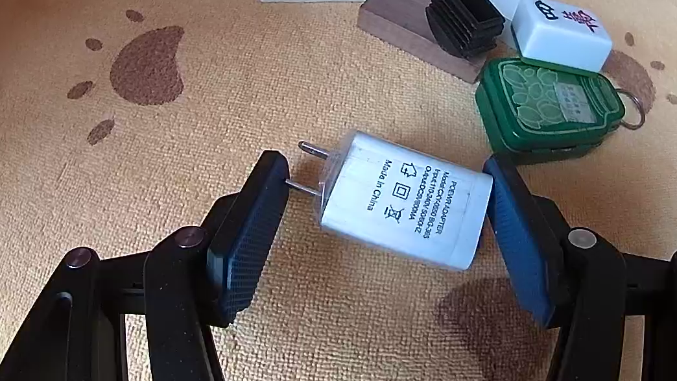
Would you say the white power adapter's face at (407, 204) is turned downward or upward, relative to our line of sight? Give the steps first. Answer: Normal (right, down, forward): x=-0.02, y=-0.22, z=-0.98
Result: up
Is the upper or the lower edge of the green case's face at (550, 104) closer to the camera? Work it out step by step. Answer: Normal (right, down, forward): x=0.07, y=-0.41, z=-0.91
Result: lower
